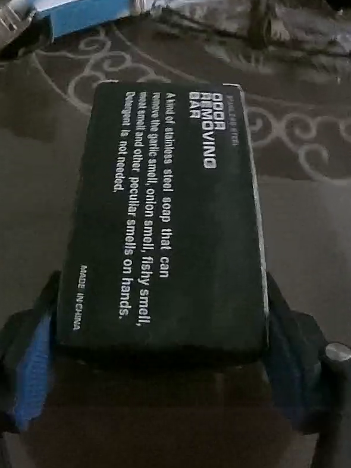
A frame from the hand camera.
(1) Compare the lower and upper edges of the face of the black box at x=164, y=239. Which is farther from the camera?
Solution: Upper
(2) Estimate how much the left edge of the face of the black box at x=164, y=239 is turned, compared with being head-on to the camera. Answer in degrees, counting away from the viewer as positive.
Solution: -4
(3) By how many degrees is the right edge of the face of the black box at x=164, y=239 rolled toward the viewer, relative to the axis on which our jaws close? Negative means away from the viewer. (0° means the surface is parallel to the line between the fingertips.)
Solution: -2
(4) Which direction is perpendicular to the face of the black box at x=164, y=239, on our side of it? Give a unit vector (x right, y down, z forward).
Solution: x=0.09, y=-0.35, z=-0.93
